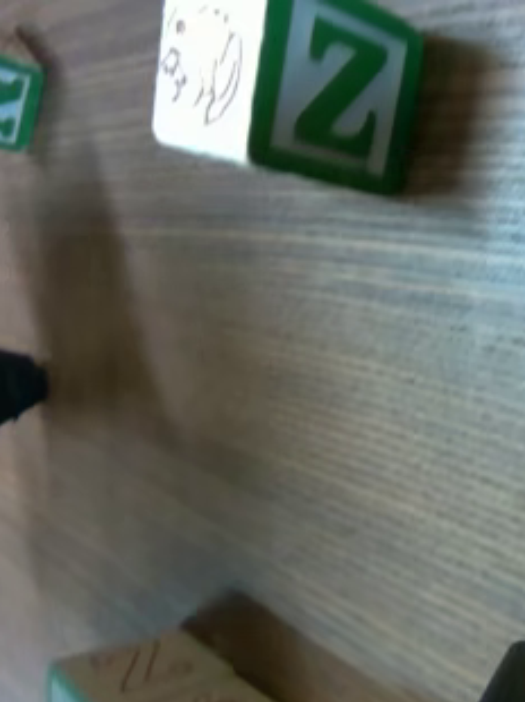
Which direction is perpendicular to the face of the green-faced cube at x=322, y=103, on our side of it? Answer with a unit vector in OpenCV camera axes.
x=0.50, y=0.28, z=-0.82
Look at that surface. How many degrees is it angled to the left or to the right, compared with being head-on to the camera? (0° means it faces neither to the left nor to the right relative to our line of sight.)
to the right by 34°
